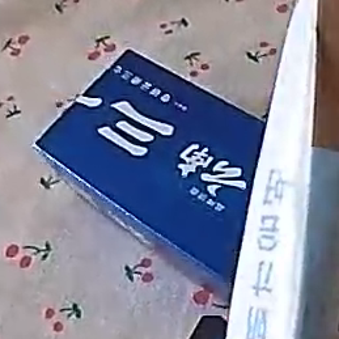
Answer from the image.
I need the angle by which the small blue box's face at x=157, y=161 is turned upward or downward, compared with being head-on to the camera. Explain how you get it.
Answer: Normal (right, down, forward): x=-0.23, y=-0.58, z=-0.78
Result: 37 degrees up
